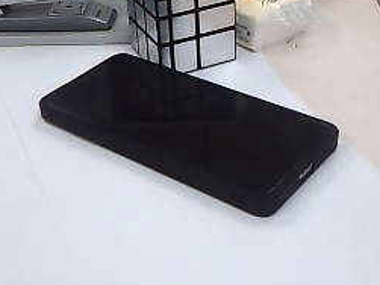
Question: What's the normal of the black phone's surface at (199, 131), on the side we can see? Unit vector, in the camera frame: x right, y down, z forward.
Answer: x=-0.06, y=-0.81, z=-0.58

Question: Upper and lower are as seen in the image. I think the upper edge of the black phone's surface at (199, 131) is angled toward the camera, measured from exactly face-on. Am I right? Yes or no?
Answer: No.

